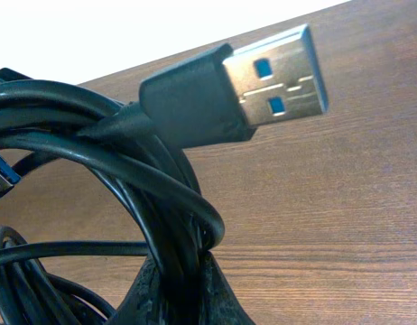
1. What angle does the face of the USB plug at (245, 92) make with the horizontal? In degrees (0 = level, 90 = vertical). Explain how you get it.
Normal (right, down, forward): (-0.18, 0.45, -0.88)
Up: (-0.32, -0.44, -0.84)
Result: 53 degrees
